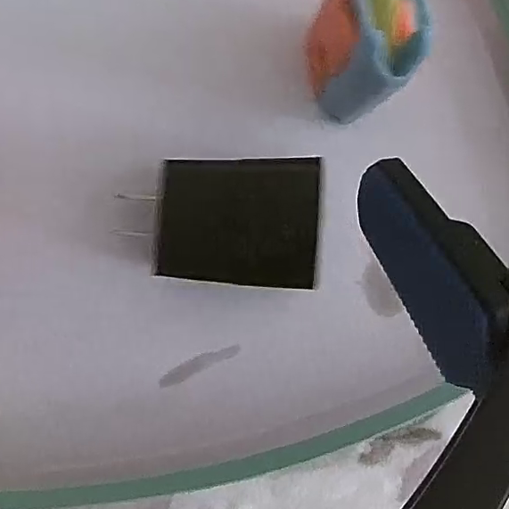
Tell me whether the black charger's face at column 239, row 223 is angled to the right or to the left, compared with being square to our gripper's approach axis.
to the left
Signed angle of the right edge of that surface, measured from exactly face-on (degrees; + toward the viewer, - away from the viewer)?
1
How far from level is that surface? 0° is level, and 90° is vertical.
6 degrees
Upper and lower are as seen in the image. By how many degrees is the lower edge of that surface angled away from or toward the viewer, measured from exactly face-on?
away from the viewer by 1 degree
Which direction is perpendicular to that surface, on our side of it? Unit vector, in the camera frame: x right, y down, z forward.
x=0.00, y=0.07, z=-1.00
